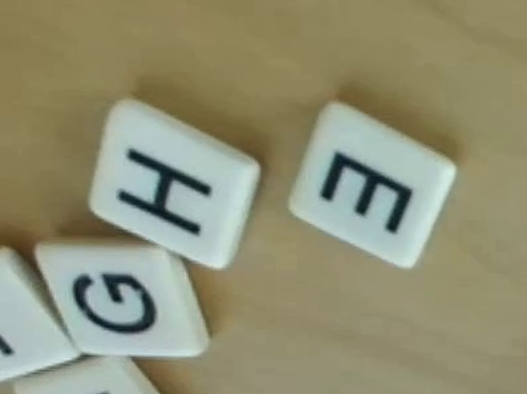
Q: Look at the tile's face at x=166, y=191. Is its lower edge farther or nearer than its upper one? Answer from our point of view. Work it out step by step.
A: Normal (right, down, forward): [-0.40, 0.37, -0.84]
Result: farther
